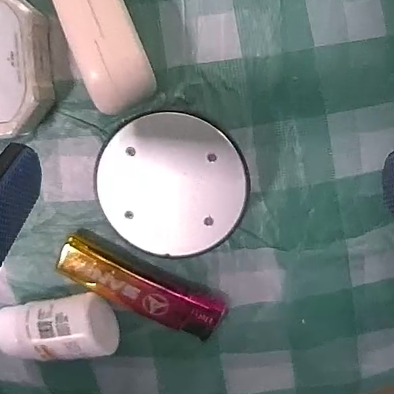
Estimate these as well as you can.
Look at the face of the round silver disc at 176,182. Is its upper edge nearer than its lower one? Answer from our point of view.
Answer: Yep.
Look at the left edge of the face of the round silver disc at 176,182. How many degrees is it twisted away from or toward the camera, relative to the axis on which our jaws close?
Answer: 3° away from the camera.
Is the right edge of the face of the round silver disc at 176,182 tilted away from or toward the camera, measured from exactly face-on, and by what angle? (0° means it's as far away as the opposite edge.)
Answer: 7° toward the camera.
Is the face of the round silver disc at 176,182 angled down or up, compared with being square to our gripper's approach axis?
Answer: Up.
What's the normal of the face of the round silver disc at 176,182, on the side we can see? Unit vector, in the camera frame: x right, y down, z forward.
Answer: [-0.07, 0.24, -0.97]
